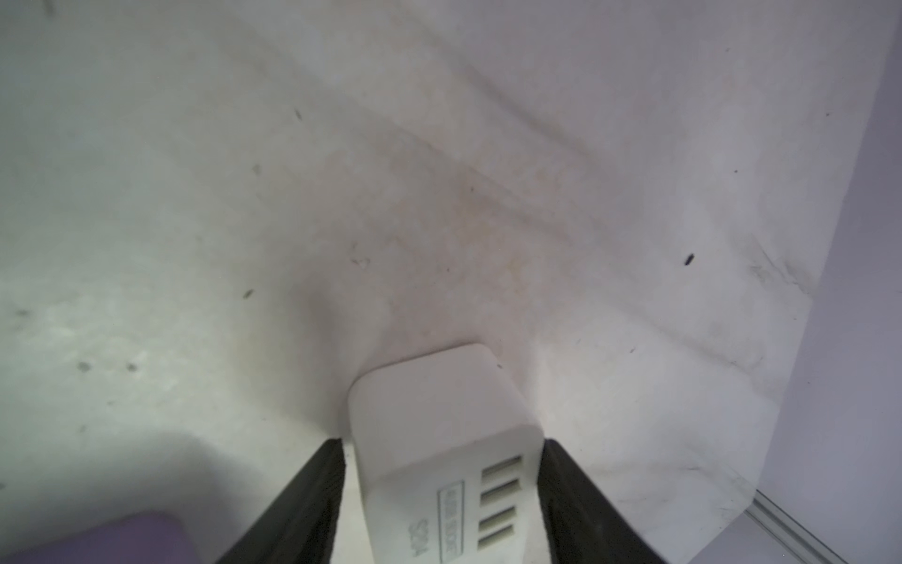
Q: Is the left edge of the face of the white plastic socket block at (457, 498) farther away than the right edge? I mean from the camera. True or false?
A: false
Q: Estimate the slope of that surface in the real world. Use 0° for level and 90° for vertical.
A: 6°
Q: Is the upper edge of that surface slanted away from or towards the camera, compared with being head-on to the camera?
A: towards
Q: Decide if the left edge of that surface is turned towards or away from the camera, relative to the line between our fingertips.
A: towards
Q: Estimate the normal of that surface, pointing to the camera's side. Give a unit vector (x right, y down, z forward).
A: [0.35, 0.36, -0.87]
